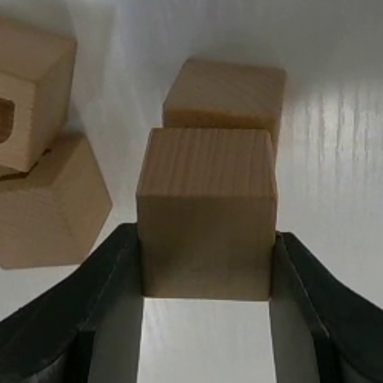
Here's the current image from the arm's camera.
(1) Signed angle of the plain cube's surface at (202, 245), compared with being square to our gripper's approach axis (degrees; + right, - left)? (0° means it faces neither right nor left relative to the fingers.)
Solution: -4
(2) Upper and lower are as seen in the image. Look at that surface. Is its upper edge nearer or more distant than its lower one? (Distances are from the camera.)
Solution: Nearer.
